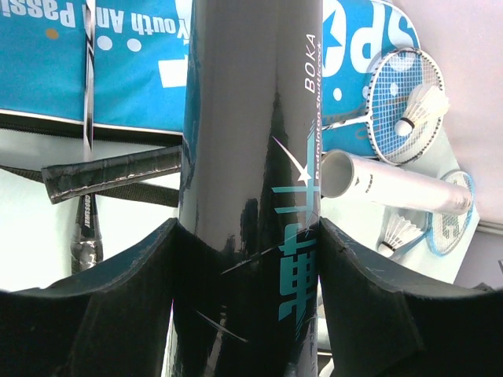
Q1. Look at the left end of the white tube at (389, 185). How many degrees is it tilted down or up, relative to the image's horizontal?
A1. Up by 14 degrees.

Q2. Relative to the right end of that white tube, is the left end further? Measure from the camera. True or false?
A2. False.

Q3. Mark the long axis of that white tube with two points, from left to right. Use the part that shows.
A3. (319, 168) and (471, 206)

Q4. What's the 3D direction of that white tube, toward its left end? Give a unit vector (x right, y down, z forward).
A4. [-0.81, -0.13, -0.57]

